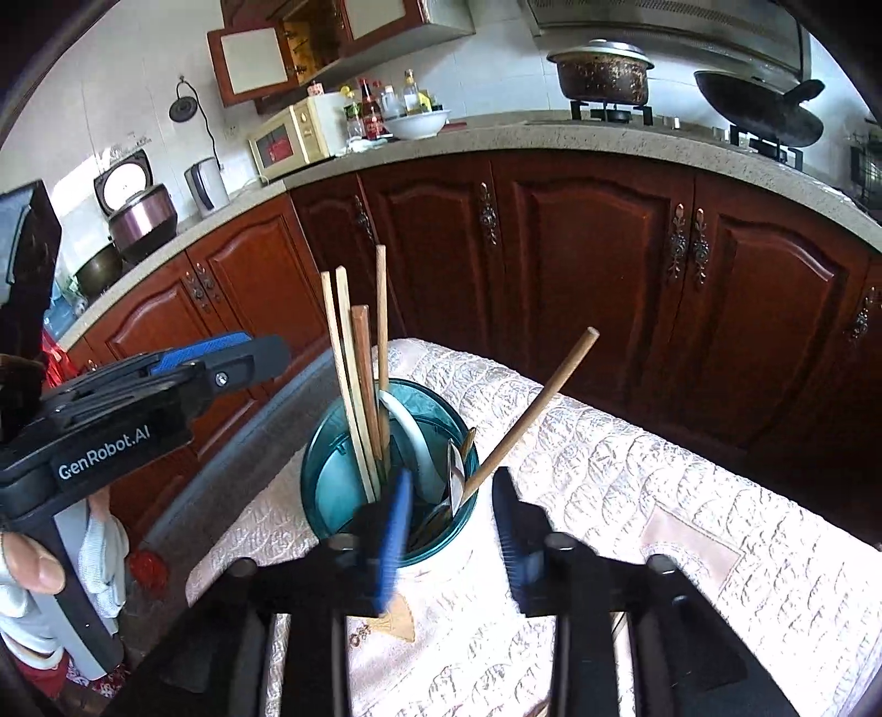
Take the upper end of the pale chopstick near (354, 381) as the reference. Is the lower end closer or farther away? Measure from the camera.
Farther away.
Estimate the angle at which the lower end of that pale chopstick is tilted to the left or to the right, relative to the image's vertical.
9 deg to the right.
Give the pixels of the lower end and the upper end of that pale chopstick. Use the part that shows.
(376, 496) and (339, 266)
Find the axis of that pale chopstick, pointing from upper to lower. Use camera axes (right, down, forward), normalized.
(0.08, 0.97, 0.23)
